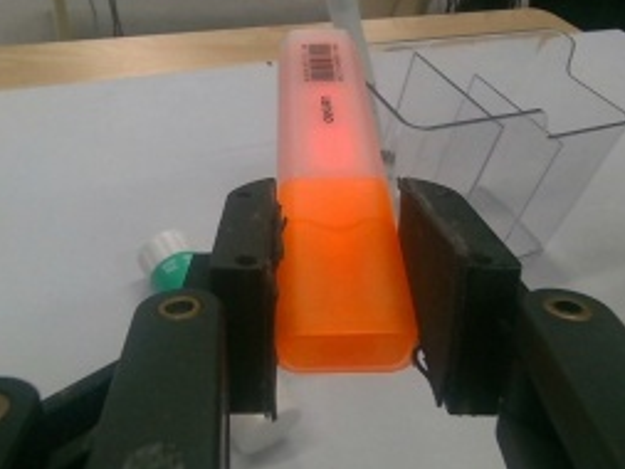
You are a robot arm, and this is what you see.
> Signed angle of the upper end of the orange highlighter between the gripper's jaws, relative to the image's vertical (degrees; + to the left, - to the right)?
7
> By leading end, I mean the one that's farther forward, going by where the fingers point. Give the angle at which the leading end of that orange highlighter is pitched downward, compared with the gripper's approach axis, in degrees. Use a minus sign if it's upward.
-28
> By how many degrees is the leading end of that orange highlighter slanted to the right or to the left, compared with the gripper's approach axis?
to the left by 1°
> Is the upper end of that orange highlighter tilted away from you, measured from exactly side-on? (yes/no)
yes
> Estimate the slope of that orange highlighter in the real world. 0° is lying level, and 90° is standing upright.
2°
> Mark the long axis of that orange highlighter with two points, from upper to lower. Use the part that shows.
x=312, y=28 and x=356, y=373
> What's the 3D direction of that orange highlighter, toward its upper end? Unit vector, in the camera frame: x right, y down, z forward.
[-0.06, -0.74, 0.67]
